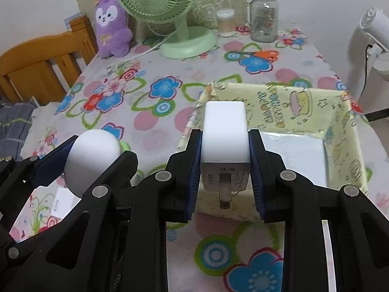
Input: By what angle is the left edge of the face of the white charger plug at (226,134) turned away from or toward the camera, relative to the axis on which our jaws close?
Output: Away by 2 degrees
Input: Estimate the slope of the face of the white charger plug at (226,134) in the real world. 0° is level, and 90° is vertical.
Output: 5 degrees
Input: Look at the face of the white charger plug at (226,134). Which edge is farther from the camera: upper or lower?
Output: Upper
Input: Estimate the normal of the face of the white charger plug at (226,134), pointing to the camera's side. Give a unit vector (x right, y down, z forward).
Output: [-0.14, -0.52, -0.84]
